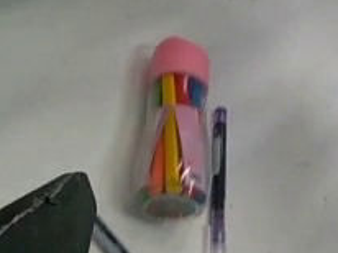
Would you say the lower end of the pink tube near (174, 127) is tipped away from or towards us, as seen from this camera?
towards
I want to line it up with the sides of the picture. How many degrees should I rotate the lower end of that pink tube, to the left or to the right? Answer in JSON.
{"turn": "right", "degrees": 4}
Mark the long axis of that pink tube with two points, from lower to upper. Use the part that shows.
(168, 218) and (180, 37)
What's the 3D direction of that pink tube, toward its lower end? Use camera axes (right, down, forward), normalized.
(-0.06, 0.82, -0.57)
